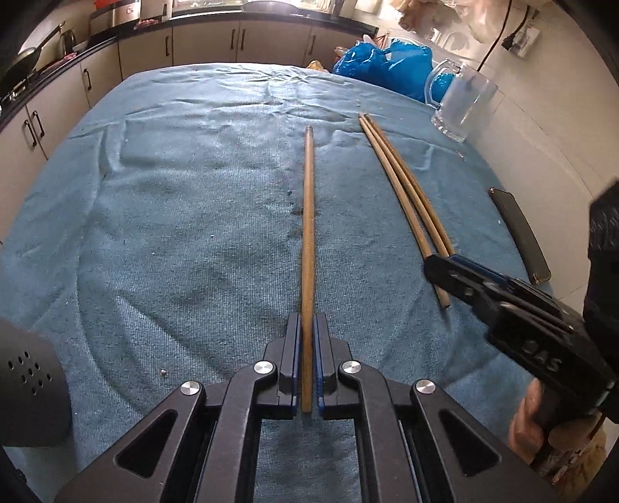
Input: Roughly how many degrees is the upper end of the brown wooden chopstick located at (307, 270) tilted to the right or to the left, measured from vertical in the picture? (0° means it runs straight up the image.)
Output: 1° to the right
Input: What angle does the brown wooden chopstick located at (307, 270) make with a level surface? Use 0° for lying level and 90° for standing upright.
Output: 0°
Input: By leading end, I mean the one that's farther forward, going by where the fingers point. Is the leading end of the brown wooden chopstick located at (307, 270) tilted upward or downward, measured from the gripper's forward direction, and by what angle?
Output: 46° upward
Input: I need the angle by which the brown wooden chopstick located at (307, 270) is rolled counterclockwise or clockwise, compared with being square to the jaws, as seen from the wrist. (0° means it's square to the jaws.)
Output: 1° clockwise
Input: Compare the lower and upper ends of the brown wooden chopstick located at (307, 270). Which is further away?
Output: the upper end
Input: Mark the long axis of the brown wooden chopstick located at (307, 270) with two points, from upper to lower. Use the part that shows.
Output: (309, 126) and (305, 413)
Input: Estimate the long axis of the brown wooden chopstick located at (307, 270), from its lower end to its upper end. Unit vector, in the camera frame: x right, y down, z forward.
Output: [0.01, -0.86, 0.51]
